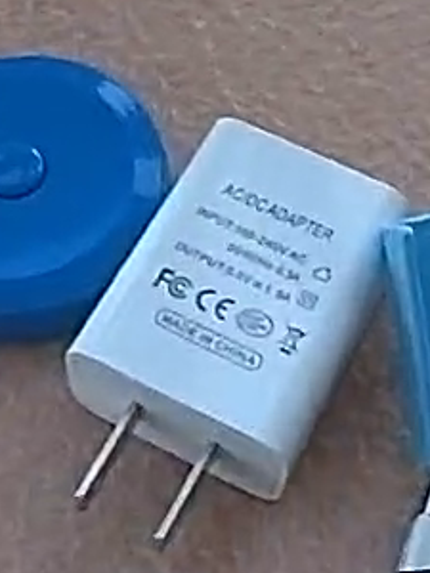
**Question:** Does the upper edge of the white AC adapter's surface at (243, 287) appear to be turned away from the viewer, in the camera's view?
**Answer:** Yep

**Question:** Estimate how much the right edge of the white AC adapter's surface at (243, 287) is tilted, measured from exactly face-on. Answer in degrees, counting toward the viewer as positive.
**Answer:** -3

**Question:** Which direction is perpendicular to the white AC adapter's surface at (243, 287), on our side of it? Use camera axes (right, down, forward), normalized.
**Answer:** [0.02, -0.46, -0.89]

